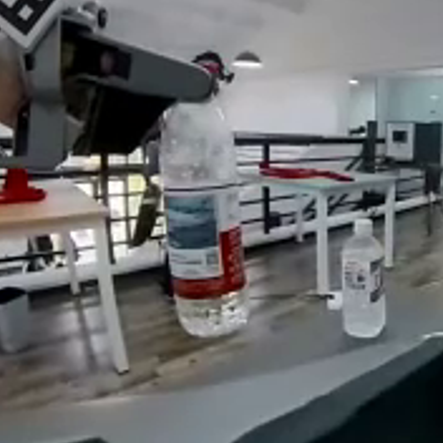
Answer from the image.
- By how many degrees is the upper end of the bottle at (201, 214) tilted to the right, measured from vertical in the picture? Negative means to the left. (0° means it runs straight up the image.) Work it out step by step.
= Ends: upper (199, 94); lower (215, 336)
Result: -4
